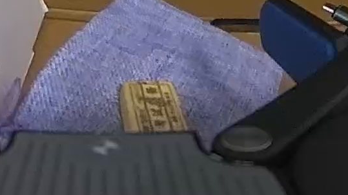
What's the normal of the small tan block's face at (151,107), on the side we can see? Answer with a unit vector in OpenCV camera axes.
[0.16, -0.67, -0.72]
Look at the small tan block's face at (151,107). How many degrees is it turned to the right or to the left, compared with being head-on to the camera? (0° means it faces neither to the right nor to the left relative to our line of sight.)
11 degrees right
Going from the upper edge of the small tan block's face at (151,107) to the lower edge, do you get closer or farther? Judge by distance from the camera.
Closer
